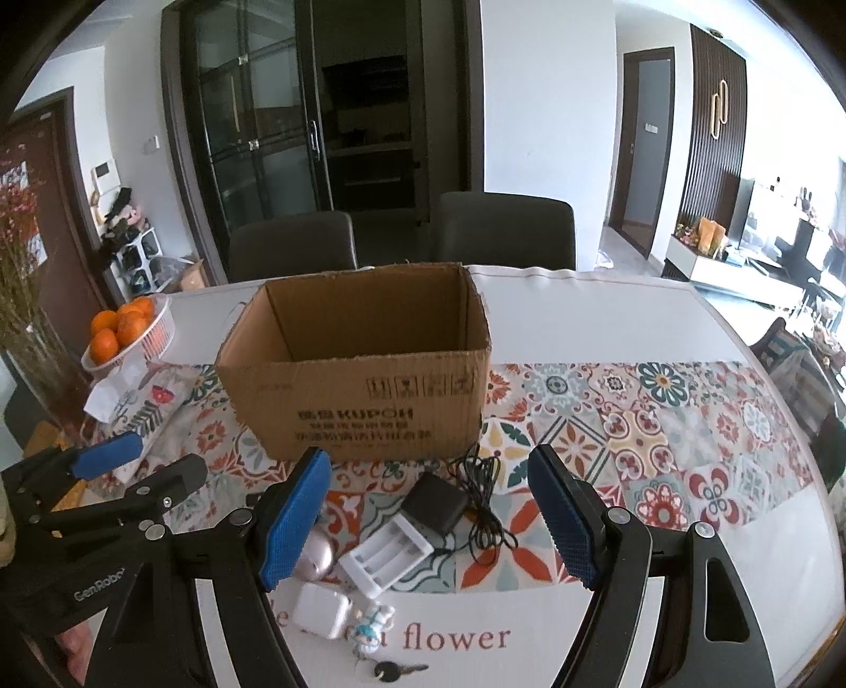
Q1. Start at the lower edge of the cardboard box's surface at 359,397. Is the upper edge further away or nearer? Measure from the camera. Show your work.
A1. Normal (right, down, forward): (0.03, 0.65, -0.76)
Result: Nearer

